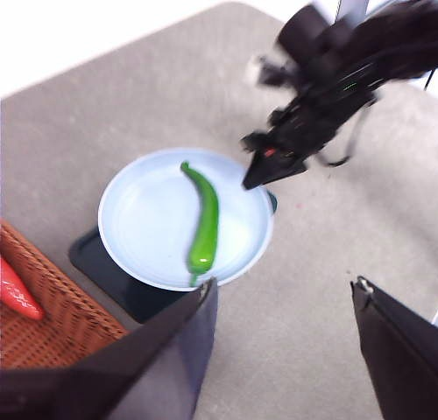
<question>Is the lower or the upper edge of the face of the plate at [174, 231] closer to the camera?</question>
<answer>lower</answer>
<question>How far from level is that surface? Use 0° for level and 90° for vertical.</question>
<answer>7°</answer>
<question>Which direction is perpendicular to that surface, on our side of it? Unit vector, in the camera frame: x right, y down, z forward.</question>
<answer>x=0.05, y=-0.54, z=-0.84</answer>
